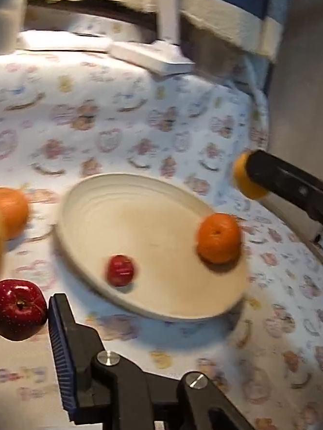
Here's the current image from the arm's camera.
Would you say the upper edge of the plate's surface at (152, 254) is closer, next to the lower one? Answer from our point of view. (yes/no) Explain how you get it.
Normal (right, down, forward): [0.38, -0.75, -0.54]
Result: no
